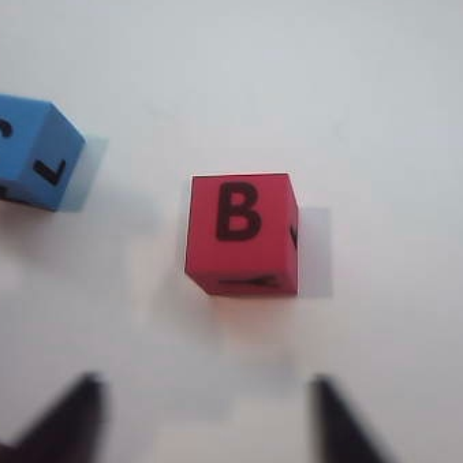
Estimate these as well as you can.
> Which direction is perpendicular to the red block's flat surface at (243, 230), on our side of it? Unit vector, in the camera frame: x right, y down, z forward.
x=-0.22, y=-0.34, z=-0.91
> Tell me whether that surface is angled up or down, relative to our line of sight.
Up
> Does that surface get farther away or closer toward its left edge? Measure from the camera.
Farther away
